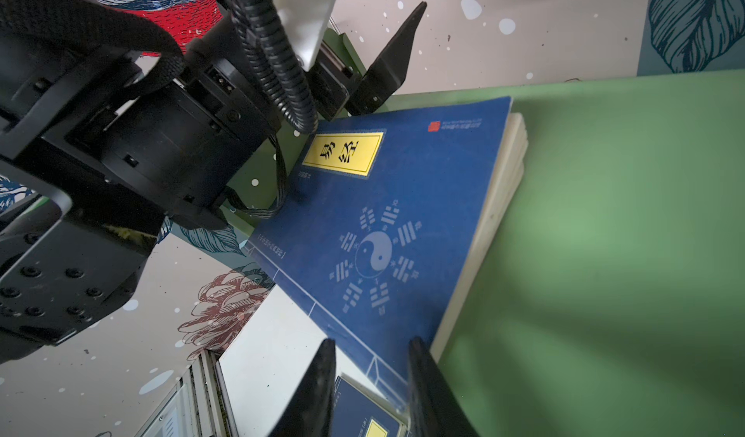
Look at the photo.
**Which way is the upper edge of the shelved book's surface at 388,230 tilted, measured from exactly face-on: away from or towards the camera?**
away from the camera

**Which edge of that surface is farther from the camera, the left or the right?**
the left edge

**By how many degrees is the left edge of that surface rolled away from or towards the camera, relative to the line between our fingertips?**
37 deg away from the camera

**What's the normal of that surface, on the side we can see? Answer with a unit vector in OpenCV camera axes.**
[-0.60, -0.39, -0.70]

